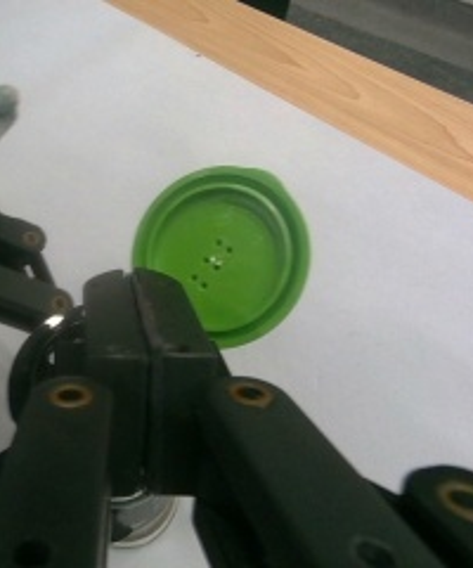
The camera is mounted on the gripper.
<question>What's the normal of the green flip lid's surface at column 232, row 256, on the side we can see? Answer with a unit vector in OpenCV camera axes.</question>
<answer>(-0.12, 0.13, -0.98)</answer>
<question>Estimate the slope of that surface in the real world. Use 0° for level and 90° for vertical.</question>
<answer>44 deg</answer>
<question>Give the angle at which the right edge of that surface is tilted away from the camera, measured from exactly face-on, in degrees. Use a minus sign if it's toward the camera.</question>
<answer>-7</answer>
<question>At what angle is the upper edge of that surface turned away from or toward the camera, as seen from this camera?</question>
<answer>5 deg toward the camera</answer>
